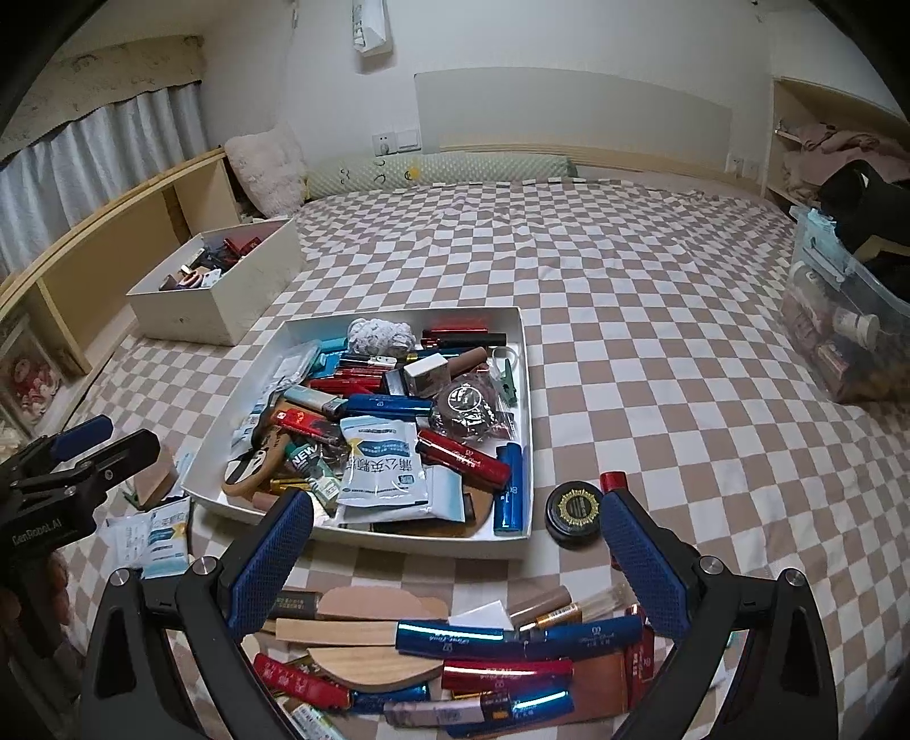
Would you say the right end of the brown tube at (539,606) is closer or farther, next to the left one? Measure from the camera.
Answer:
Farther
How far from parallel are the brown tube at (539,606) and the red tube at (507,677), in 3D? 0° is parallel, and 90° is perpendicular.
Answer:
22°
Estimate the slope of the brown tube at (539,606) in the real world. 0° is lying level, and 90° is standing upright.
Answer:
3°
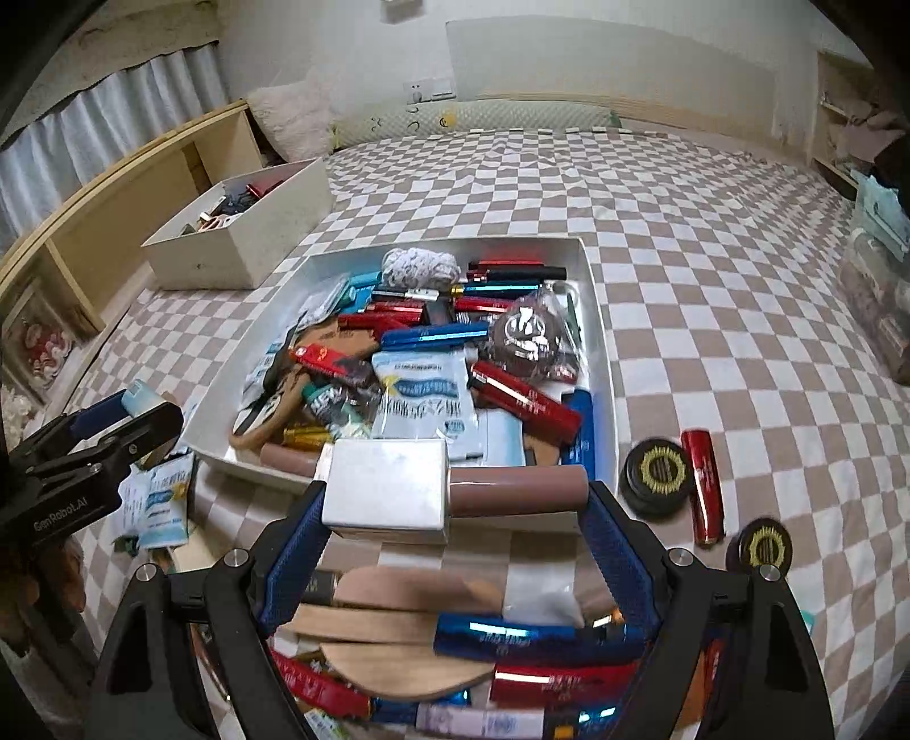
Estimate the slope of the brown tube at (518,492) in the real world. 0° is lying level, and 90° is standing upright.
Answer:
7°
